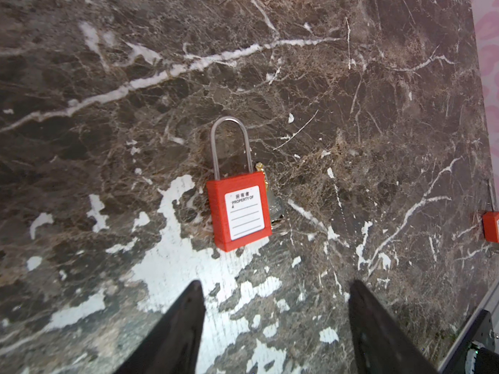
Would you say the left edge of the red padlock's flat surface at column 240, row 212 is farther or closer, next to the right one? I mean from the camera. Closer
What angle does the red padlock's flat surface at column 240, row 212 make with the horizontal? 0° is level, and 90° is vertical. 1°
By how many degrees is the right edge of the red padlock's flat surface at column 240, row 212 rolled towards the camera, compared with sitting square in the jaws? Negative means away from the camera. -33
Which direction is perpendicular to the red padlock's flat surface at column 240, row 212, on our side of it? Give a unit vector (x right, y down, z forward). [0.47, 0.03, -0.88]
